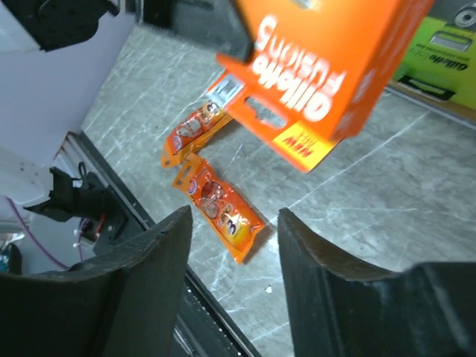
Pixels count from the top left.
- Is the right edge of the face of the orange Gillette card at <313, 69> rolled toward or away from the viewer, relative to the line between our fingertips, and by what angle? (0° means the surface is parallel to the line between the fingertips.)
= 52° toward
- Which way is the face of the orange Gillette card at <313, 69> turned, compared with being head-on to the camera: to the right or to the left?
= left
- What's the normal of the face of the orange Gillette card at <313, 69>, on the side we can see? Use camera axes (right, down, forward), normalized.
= (-0.81, 0.21, -0.55)
